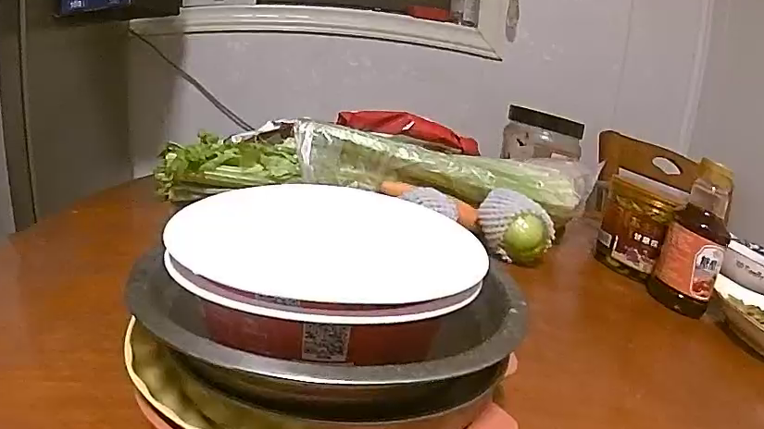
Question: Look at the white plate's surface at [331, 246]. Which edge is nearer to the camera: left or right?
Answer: The left edge.

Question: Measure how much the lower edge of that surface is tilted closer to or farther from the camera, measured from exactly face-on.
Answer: Closer to the camera by 68 deg.

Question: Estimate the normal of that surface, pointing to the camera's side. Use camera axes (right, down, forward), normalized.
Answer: [0.13, -0.94, -0.32]

